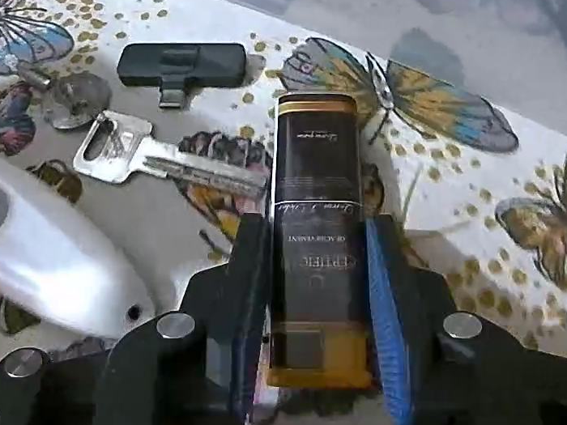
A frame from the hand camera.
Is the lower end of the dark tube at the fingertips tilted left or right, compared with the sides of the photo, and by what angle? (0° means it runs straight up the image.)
0 deg

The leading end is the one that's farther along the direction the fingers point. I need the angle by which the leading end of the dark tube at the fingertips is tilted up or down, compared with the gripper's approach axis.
39 deg up

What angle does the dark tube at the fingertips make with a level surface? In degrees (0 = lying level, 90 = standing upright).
2 deg

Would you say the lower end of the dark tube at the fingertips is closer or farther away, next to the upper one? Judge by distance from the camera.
Closer

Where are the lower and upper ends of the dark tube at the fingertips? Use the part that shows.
(x=315, y=391) and (x=318, y=91)

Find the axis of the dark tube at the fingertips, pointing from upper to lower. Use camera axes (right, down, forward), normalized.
[-0.04, 0.91, -0.42]

